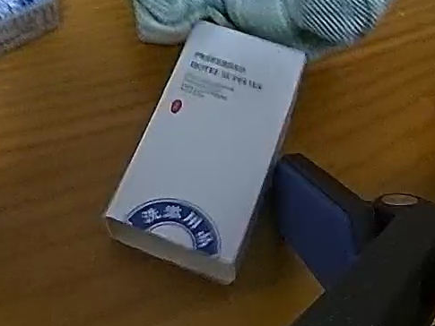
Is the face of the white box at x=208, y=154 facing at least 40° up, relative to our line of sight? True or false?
False.

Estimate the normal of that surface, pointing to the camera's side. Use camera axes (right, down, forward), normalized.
[0.06, -0.35, -0.93]

